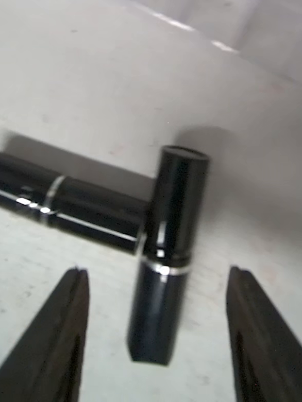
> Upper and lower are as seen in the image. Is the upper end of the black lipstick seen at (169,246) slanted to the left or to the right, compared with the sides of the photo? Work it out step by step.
Ends: upper (189,148); lower (145,364)
Result: right
